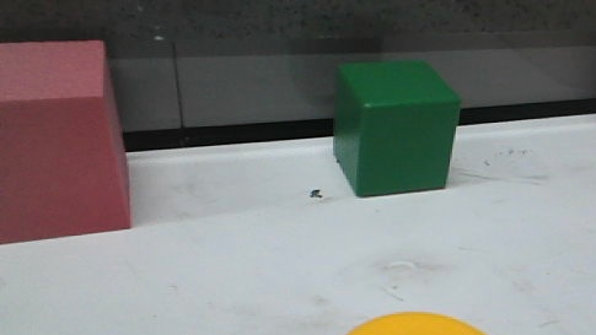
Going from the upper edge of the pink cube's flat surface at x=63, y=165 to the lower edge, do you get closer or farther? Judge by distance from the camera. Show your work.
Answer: Normal (right, down, forward): (0.23, 0.49, -0.84)
Result: farther
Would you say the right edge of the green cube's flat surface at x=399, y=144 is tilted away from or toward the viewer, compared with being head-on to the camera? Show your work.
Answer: Normal (right, down, forward): (0.16, 0.48, -0.87)
Result: away
